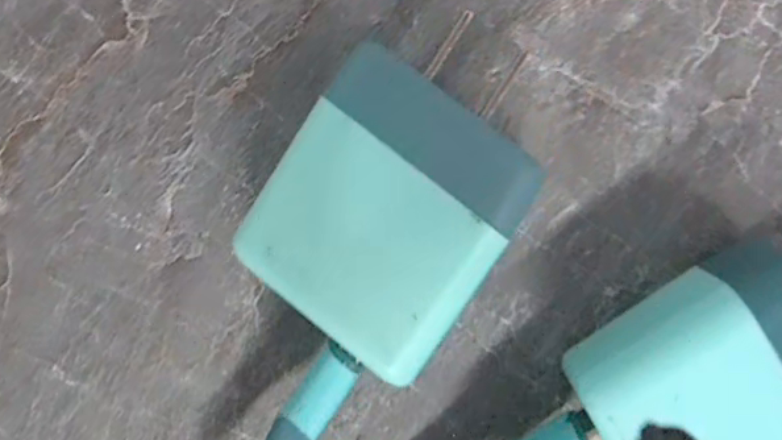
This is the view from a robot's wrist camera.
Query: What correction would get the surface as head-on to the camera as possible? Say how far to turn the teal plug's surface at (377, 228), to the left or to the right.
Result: 0°
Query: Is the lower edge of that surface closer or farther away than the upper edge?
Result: farther away
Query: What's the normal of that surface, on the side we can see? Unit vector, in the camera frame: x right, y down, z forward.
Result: x=0.01, y=0.15, z=-0.99
